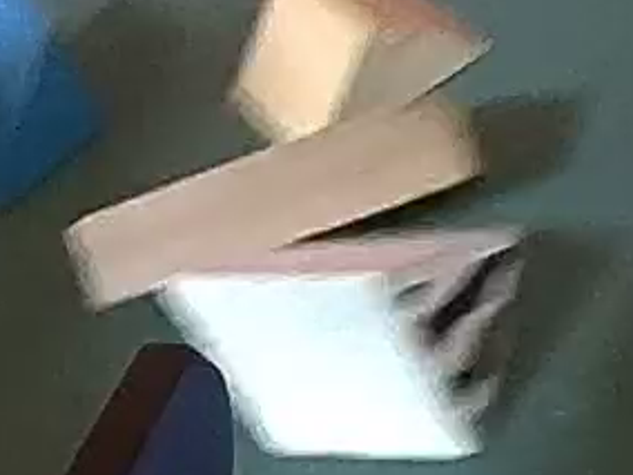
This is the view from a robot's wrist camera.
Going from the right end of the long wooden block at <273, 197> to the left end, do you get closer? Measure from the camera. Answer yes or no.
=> no
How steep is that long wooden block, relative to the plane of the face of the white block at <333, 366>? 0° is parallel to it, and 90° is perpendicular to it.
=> 24 degrees
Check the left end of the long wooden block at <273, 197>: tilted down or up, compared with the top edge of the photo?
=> down
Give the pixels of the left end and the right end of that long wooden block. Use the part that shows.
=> <74, 264> and <473, 129>
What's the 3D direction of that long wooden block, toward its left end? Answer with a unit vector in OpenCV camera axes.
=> x=-0.94, y=0.32, z=0.13
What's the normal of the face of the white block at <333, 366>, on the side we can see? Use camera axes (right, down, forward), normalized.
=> x=-0.26, y=0.73, z=-0.63
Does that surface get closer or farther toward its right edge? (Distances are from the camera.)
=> closer
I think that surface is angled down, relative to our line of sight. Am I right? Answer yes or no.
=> yes
